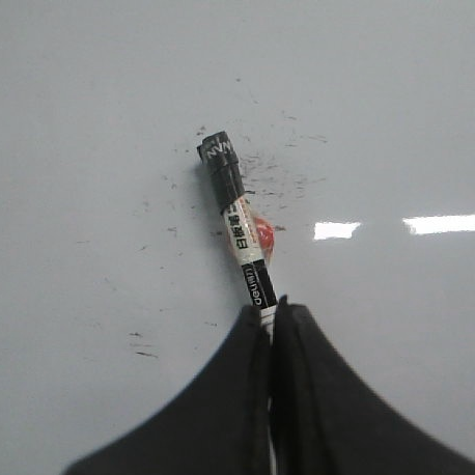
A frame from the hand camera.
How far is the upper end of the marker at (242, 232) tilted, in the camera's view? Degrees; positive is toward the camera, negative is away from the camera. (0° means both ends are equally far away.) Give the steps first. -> Ends: upper (211, 134); lower (273, 331)
Axis, lower to upper (right, down, forward): (-0.30, -0.95, 0.08)
Result: -5
